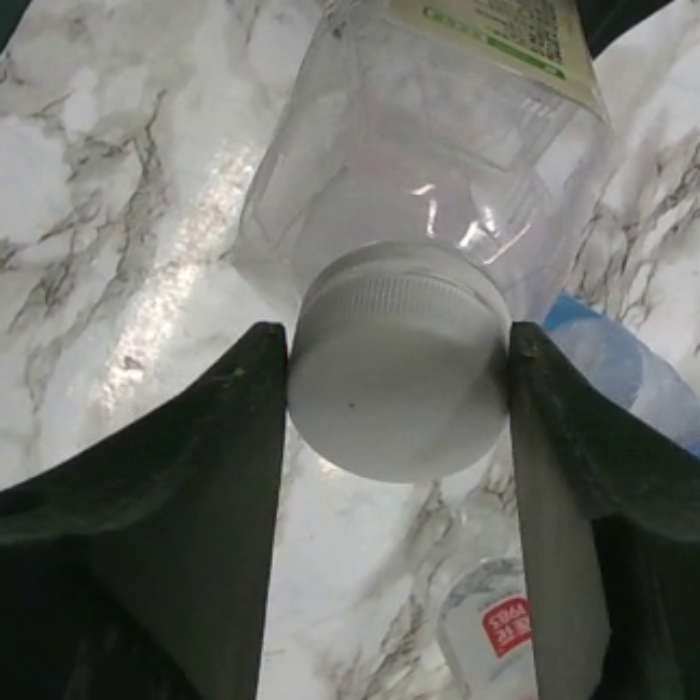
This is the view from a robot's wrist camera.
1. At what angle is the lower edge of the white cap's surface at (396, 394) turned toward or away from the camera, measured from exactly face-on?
away by 38°
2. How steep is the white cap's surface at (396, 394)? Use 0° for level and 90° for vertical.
15°
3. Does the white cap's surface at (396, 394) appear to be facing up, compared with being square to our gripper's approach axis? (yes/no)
yes
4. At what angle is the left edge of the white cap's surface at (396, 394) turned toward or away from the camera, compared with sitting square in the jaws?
toward by 3°
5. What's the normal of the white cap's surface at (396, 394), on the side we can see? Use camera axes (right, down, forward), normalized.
[-0.02, 0.58, -0.82]
